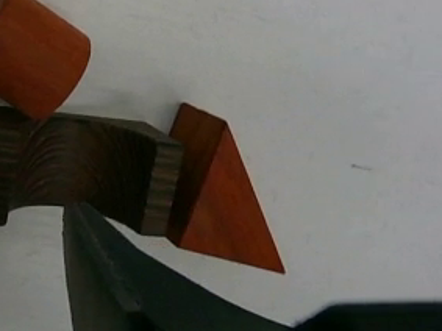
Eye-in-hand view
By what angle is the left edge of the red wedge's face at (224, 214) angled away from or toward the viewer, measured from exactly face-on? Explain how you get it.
Normal (right, down, forward): [0.52, 0.31, -0.80]
Result: 34° toward the viewer
